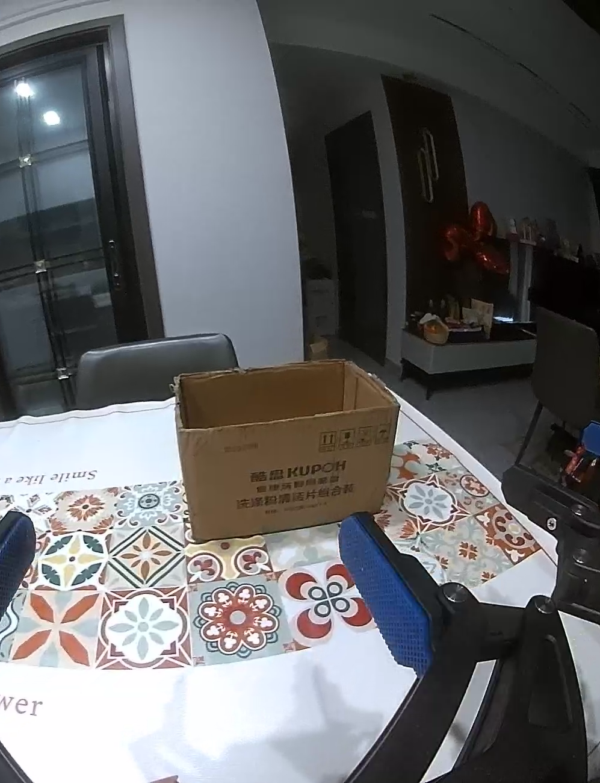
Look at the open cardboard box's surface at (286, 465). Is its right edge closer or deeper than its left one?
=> Deeper
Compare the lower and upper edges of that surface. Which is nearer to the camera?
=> Upper
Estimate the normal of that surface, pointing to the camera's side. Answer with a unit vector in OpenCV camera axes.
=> [0.28, 0.41, -0.87]
